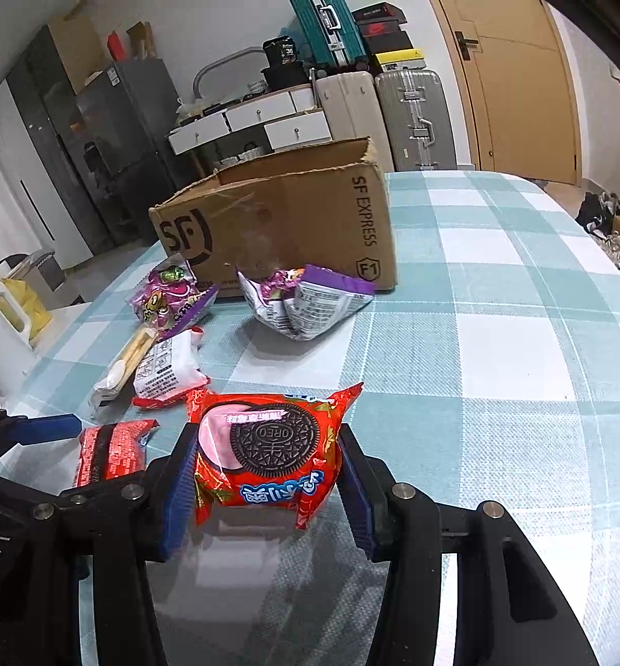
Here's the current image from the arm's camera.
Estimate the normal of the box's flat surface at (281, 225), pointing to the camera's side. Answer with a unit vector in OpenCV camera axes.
(-0.25, 0.66, -0.71)

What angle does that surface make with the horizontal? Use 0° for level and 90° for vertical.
89°

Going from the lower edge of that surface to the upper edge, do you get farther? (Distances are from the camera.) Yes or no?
no

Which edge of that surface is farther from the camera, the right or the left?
the left edge

